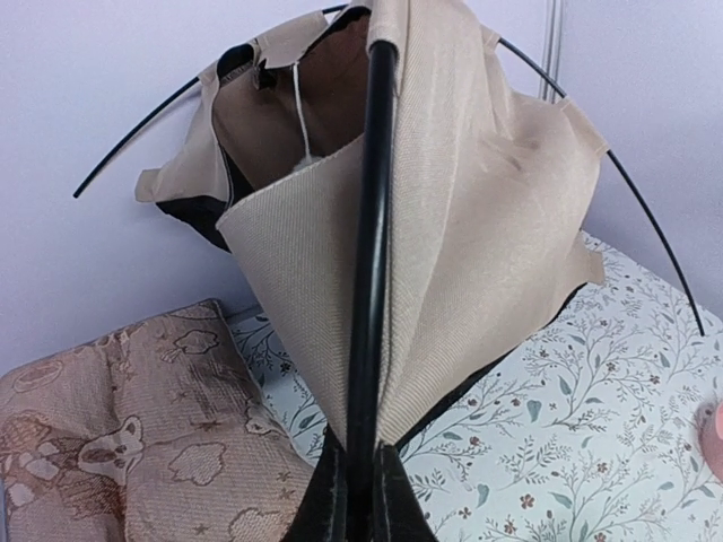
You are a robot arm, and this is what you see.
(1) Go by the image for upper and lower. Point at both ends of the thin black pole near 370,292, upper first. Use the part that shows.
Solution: 384,42 and 352,541
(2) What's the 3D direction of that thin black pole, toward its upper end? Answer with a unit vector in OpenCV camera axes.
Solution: x=0.07, y=-0.99, z=0.09
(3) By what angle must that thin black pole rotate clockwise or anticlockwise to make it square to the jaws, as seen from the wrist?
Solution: Turn it anticlockwise by 5°.
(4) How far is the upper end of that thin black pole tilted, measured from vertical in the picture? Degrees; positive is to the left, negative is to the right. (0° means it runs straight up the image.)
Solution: -4
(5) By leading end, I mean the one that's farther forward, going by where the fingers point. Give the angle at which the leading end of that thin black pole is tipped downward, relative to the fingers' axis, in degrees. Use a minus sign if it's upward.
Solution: -59
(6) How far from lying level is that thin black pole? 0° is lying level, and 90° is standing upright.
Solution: 47°.
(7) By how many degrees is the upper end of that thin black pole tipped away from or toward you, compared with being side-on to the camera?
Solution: Away by 3°.
